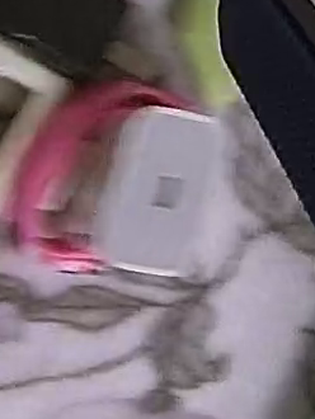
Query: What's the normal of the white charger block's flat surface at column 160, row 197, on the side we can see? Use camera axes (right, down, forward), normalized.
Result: (0.32, 0.08, -0.94)
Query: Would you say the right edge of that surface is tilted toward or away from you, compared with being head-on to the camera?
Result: Away from me.
